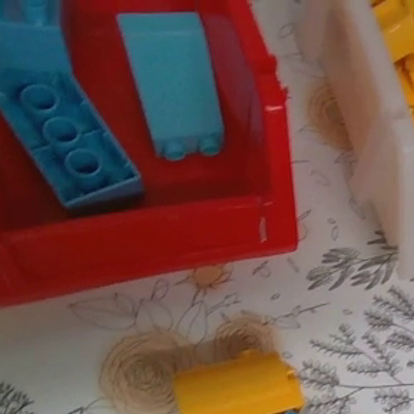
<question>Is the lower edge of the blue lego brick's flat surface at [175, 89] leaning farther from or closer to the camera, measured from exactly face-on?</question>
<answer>Farther</answer>
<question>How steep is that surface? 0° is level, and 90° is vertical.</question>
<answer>50 deg</answer>
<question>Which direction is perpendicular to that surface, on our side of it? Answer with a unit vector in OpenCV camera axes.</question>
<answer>(0.15, 0.40, -0.90)</answer>
